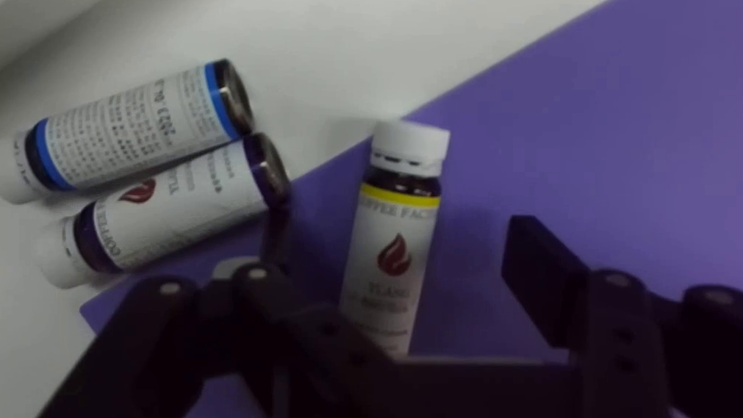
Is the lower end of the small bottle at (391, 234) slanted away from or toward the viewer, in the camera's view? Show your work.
Ends: lower (370, 350); upper (412, 122)
Axis, upper to lower (right, down, forward): [-0.17, 0.97, 0.18]
Result: Away
